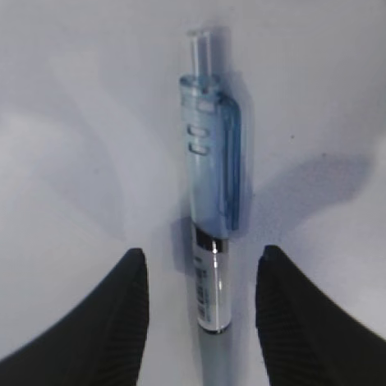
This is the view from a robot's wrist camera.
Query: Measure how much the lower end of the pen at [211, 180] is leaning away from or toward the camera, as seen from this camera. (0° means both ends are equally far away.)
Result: away by 28 degrees
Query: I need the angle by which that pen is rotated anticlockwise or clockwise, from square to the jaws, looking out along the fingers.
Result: anticlockwise by 3 degrees
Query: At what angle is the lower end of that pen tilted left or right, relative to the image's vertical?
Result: right by 2 degrees
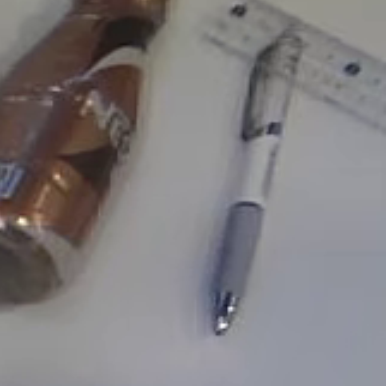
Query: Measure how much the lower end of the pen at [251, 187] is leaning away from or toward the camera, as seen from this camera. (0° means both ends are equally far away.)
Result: toward by 36 degrees
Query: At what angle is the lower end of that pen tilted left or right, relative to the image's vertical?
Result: left by 11 degrees
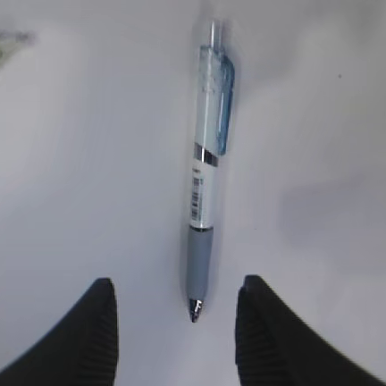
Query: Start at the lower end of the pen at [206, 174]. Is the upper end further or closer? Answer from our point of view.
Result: closer
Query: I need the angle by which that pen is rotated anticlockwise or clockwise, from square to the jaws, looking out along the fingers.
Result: clockwise by 4 degrees
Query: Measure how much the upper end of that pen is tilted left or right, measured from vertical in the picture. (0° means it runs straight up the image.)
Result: right by 5 degrees
